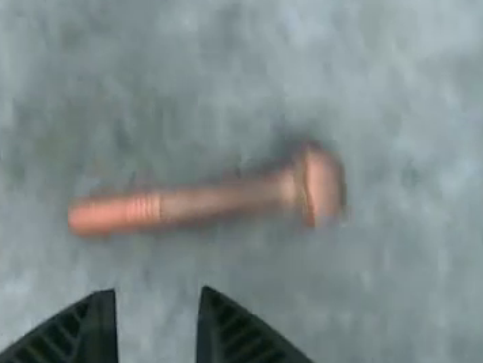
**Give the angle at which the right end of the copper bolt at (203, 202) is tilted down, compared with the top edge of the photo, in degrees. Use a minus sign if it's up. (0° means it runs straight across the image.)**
-9

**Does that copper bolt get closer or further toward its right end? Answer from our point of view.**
closer

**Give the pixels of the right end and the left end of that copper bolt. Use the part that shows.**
(344, 181) and (68, 223)

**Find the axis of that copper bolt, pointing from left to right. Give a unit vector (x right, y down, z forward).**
x=0.94, y=-0.15, z=-0.31

